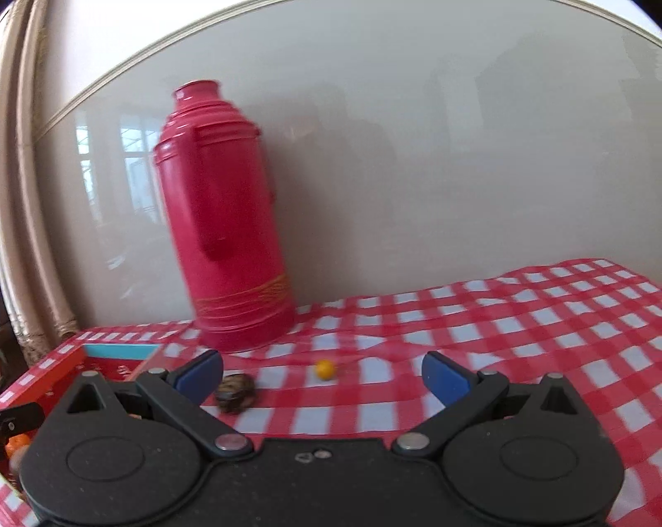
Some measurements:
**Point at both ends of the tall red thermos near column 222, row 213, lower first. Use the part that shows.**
column 258, row 347 and column 199, row 79

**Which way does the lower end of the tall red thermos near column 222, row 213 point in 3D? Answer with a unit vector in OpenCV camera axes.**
x=0.16, y=0.95, z=0.28

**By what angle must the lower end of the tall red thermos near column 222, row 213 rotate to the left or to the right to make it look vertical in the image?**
Turn it 12° left

